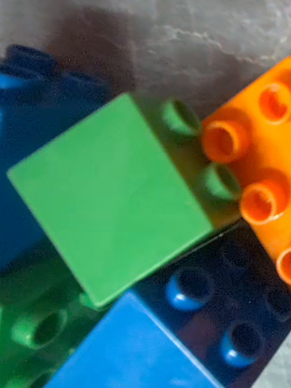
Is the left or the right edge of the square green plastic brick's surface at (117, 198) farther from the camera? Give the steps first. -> Normal (right, down, forward): [-0.53, 0.10, -0.84]
Result: Left
